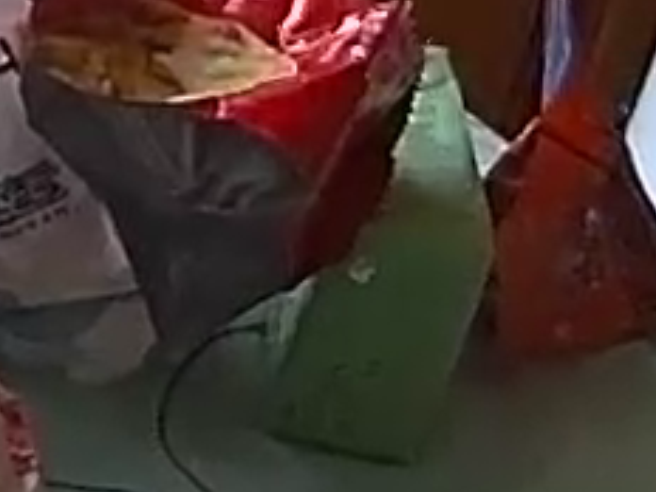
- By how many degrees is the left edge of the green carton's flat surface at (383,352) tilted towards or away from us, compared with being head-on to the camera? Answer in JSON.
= {"direction": "towards", "degrees": 6}
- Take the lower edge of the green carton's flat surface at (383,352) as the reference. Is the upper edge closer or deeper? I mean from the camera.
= Closer
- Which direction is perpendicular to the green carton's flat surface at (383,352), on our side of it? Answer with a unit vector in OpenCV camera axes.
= (0.06, 0.47, -0.88)
